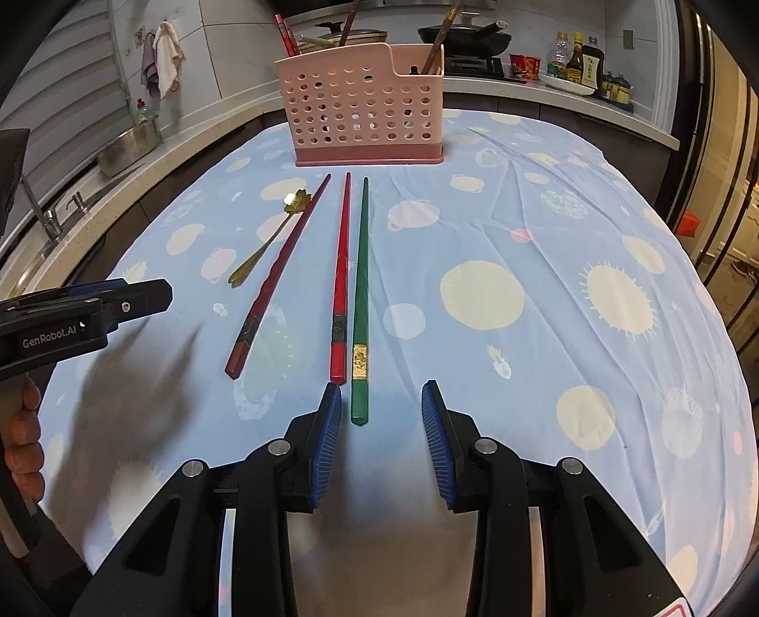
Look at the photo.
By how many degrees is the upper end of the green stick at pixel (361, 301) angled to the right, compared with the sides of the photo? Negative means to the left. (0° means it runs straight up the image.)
2
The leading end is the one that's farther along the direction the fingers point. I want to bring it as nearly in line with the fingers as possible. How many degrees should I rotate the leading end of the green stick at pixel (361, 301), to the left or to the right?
turn it to the right by 2°
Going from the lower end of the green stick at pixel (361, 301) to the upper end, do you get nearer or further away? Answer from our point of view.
further away
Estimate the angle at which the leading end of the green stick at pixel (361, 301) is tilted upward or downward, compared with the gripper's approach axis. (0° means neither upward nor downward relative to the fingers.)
upward by 36°
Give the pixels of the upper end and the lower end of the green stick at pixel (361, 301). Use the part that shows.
(366, 177) and (358, 425)
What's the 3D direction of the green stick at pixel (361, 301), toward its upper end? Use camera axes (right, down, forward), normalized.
[-0.02, -0.75, 0.66]
